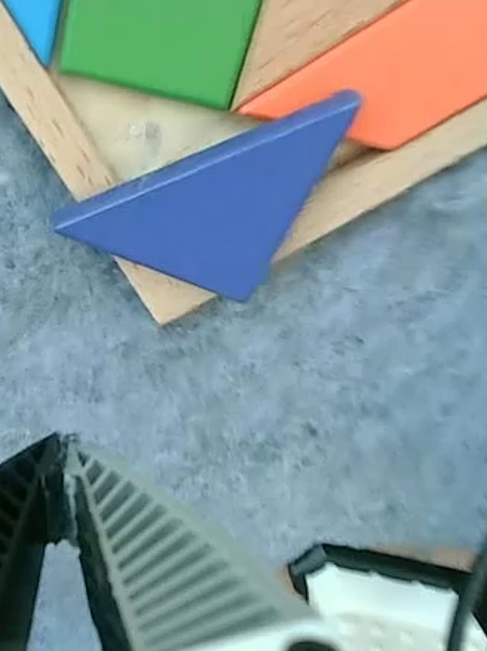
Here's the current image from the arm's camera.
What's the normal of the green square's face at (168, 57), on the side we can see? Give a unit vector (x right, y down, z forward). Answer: x=0.19, y=0.43, z=-0.88
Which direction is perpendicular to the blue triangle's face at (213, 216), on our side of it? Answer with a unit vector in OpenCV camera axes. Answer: x=0.16, y=0.58, z=-0.80
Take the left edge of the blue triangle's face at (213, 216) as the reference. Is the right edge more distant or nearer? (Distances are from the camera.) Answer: More distant
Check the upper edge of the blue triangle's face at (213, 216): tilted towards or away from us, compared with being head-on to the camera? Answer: Towards
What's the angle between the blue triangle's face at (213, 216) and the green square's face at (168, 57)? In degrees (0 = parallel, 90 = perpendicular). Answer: 10 degrees
